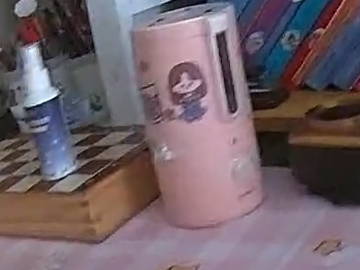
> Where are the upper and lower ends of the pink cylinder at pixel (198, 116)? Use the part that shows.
(180, 9) and (219, 223)
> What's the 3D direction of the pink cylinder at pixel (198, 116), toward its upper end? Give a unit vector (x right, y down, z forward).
(-0.22, -0.94, -0.27)
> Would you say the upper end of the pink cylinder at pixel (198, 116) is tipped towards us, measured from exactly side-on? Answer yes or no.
Yes
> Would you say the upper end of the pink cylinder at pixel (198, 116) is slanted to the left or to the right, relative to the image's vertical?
To the left
